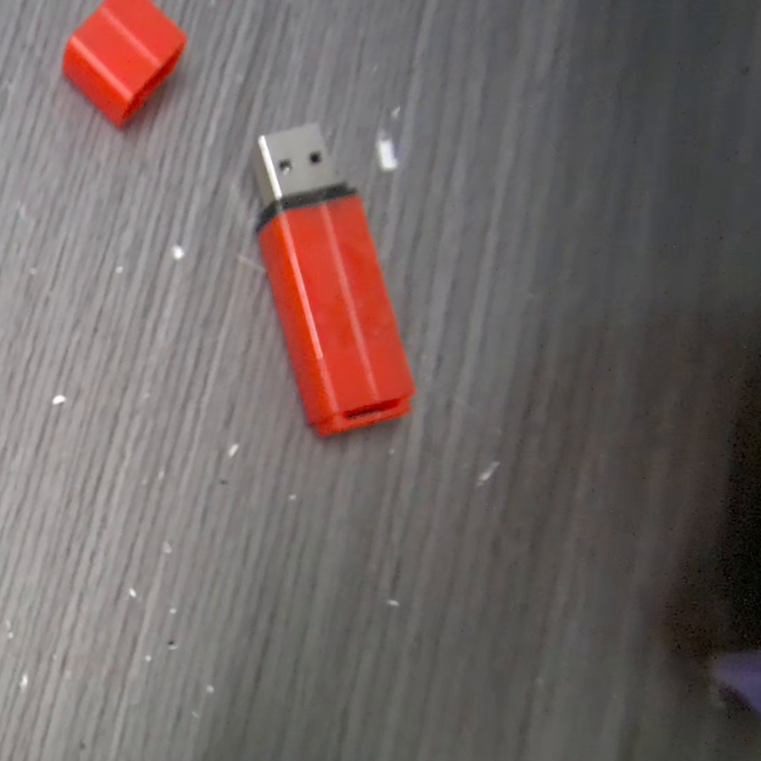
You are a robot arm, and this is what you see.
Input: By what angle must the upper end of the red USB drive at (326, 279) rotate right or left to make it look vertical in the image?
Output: turn it 16° right
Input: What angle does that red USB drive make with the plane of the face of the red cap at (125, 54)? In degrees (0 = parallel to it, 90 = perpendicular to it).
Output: 2°
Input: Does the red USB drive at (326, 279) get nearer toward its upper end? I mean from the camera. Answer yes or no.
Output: no
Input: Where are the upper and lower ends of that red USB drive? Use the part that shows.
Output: (281, 123) and (367, 426)
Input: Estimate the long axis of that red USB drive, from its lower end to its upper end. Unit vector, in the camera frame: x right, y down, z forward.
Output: (-0.29, -0.95, 0.12)
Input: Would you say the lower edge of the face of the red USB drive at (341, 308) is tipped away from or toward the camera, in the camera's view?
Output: toward the camera
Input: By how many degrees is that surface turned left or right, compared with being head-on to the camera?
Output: 37° right
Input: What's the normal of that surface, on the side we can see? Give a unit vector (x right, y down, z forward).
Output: (0.61, -0.24, -0.75)
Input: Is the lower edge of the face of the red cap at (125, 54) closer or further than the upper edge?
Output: closer
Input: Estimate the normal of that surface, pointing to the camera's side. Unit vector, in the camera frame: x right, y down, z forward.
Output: (0.52, -0.23, -0.83)
